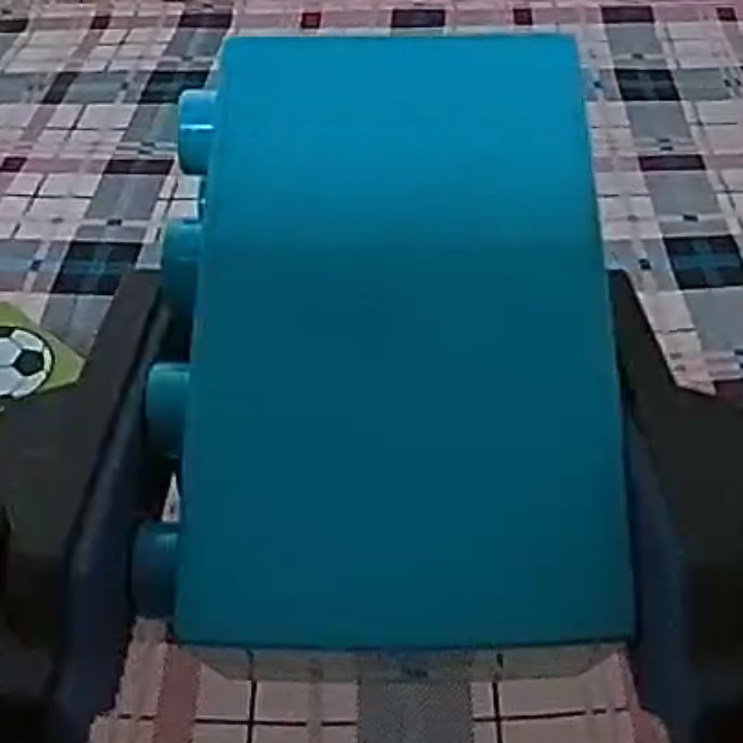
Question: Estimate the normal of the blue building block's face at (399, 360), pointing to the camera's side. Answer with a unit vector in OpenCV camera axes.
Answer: (-0.01, -0.40, -0.91)

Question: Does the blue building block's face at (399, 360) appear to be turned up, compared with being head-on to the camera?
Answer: yes

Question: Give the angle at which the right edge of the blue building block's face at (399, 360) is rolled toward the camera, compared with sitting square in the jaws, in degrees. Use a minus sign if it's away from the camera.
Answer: 1

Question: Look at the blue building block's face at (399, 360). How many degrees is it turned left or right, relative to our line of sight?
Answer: right by 1°

